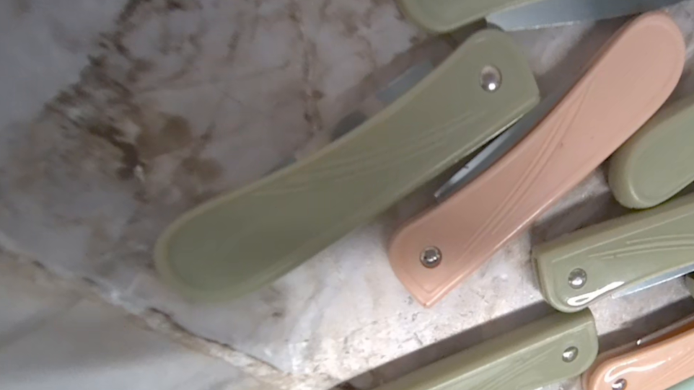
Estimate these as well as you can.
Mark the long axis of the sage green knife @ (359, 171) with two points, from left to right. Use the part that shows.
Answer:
(170, 287) and (528, 66)
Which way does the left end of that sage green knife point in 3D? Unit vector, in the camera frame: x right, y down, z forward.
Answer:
x=-0.85, y=0.53, z=0.06
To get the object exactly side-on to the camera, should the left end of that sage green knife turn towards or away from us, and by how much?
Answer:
turn it towards us by 1 deg
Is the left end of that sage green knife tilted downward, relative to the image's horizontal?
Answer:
yes
